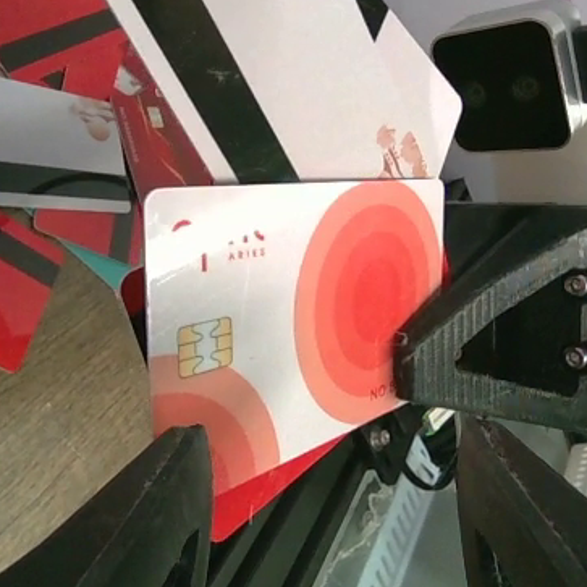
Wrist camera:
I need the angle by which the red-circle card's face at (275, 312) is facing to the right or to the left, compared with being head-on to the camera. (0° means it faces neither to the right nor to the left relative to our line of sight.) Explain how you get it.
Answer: Normal (right, down, forward): [0.70, 0.13, -0.70]
Result: right by 44 deg
